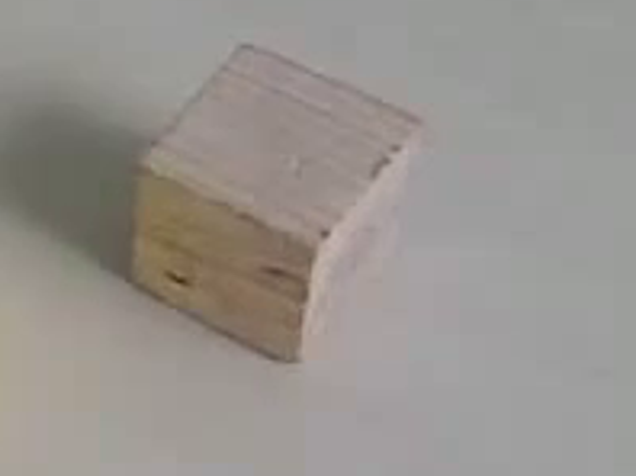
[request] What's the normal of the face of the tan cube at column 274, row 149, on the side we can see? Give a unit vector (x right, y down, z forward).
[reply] (0.08, -0.66, -0.75)
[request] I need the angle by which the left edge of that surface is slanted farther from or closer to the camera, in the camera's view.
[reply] closer by 4 degrees
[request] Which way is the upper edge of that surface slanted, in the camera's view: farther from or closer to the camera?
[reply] farther
